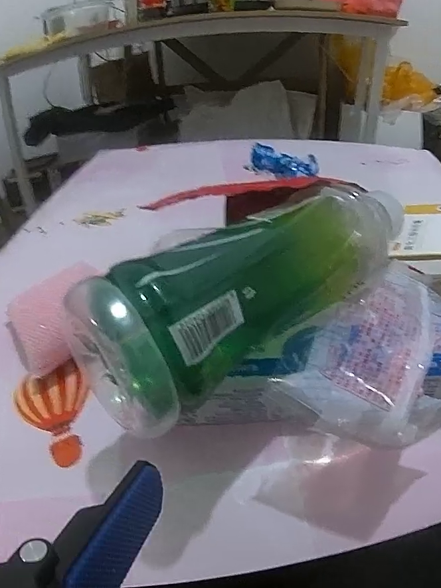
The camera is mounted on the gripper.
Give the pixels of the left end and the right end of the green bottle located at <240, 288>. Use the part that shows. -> <87, 381> and <401, 206>
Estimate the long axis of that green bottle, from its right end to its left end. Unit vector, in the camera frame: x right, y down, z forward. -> [-0.75, 0.41, -0.51]
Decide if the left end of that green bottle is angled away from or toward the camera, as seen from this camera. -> toward
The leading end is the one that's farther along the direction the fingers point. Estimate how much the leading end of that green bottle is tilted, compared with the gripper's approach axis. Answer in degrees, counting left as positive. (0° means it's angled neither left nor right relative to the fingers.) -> -41
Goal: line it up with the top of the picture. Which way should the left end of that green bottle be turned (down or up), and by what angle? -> turn it up by 29 degrees
